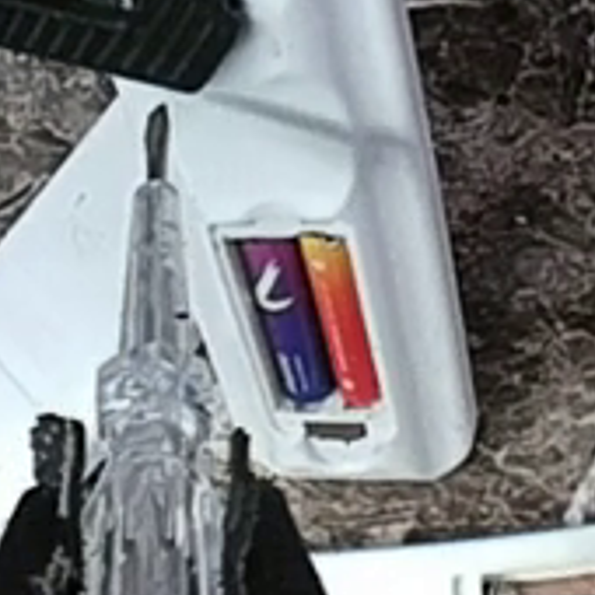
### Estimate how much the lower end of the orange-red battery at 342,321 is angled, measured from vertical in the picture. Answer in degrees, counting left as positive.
-14

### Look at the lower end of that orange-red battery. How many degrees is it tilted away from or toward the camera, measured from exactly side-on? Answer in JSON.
{"direction": "away", "degrees": 41}

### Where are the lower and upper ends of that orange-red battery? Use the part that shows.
365,409 and 320,232

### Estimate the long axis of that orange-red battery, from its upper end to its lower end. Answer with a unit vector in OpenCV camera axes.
x=0.21, y=0.75, z=0.63

